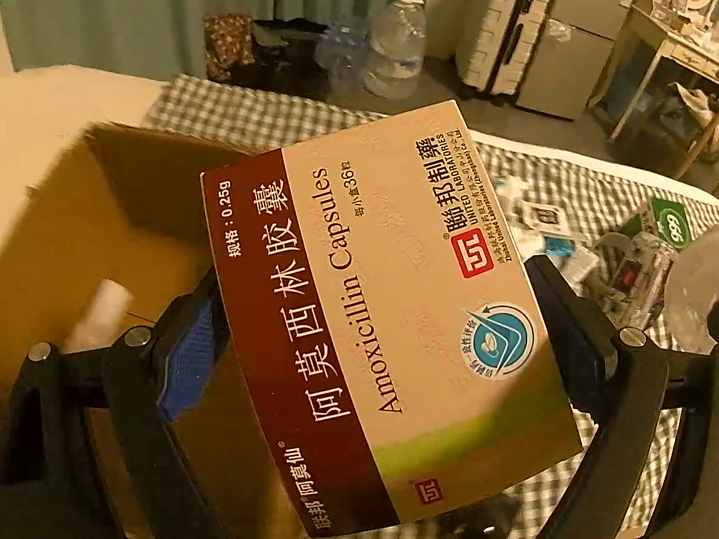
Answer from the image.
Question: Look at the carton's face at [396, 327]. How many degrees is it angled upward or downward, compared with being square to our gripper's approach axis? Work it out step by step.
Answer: Normal (right, down, forward): [-0.08, -0.14, -0.99]
Fingers: [0.05, -0.54, 0.84]
Result: upward by 41°

